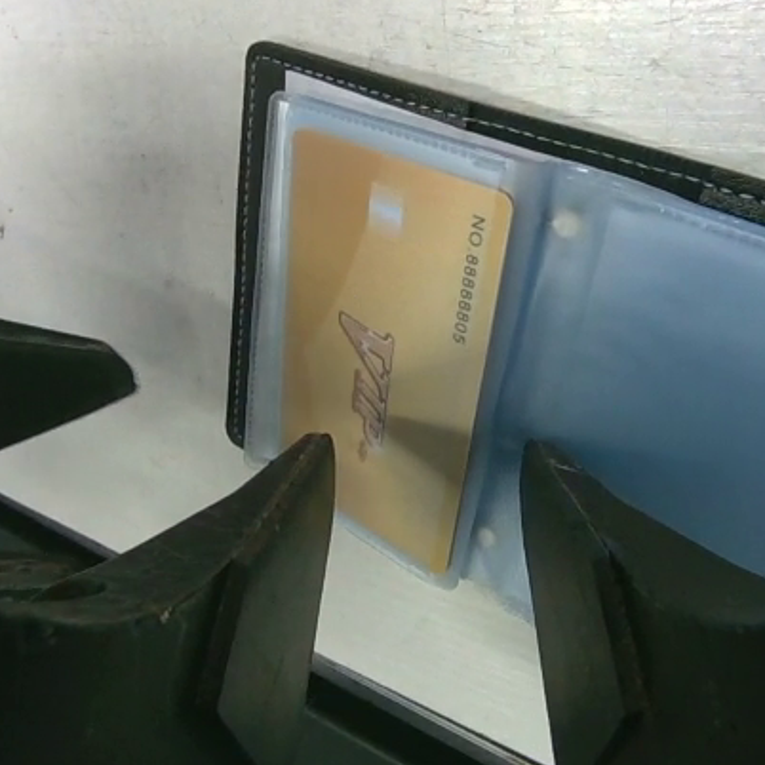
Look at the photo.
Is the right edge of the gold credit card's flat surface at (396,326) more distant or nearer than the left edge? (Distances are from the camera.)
Nearer

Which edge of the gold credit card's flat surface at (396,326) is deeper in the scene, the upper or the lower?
The lower edge

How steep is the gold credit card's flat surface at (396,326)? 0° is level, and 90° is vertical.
2 degrees

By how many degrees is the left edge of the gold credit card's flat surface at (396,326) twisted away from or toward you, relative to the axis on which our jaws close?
Away from me by 35 degrees

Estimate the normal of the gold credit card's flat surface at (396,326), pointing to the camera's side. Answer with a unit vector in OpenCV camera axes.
x=-0.62, y=0.34, z=-0.70

